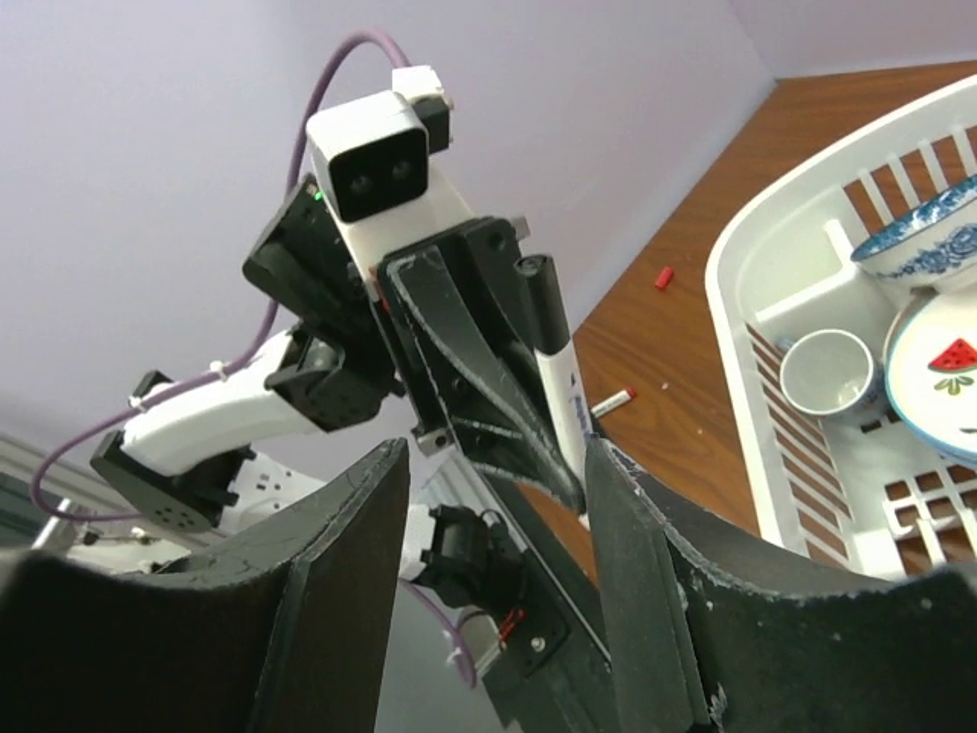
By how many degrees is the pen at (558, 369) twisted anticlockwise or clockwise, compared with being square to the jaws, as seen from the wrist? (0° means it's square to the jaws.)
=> Anticlockwise by 13°
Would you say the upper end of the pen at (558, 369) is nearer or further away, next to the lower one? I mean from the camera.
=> Nearer
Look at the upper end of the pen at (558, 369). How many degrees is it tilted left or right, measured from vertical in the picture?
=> Left by 12°
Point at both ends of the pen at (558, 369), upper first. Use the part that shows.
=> (533, 255) and (583, 484)
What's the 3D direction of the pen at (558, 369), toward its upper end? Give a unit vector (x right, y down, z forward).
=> x=-0.24, y=-0.80, z=-0.55
